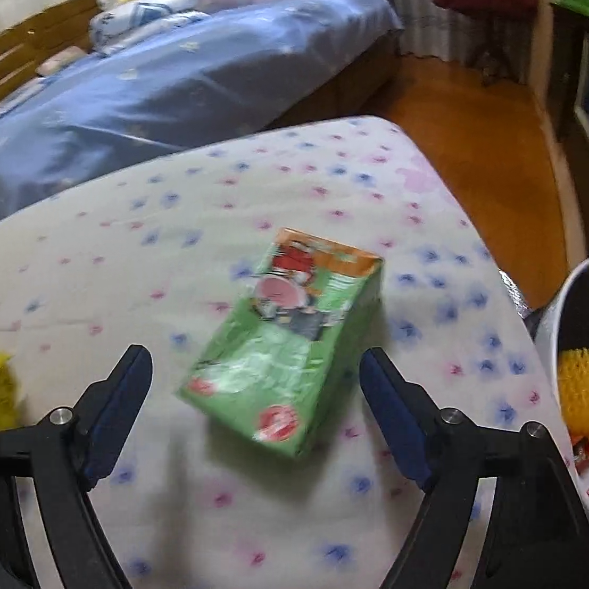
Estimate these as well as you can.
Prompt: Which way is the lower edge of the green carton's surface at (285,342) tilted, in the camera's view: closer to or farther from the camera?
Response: Closer.

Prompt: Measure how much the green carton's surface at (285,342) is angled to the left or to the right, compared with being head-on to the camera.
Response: Left by 10 deg.

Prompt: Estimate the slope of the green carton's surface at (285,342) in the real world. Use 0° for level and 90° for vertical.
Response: 1 deg.

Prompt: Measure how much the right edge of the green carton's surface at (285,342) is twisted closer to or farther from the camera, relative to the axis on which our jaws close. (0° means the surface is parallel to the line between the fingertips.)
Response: Closer by 14 deg.

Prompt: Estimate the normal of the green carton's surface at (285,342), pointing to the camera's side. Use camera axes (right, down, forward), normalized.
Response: x=-0.14, y=-0.54, z=-0.83

